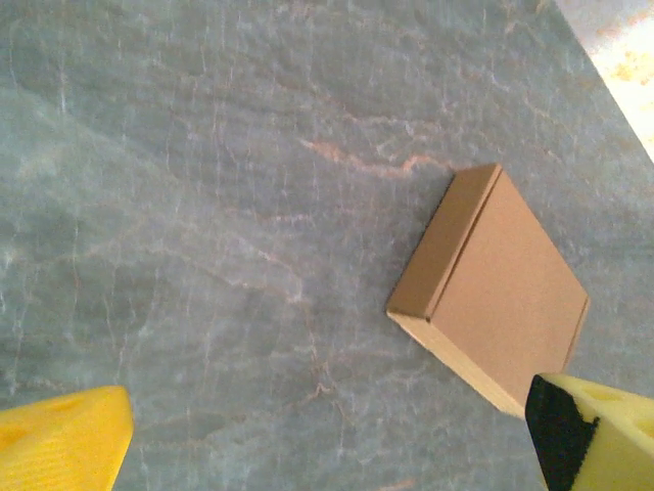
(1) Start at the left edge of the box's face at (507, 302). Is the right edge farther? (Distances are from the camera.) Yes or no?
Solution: Yes.
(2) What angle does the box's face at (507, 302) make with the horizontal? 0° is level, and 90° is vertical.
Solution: 1 degree.
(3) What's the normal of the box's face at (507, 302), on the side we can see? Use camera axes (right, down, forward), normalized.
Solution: [0.56, 0.01, -0.83]
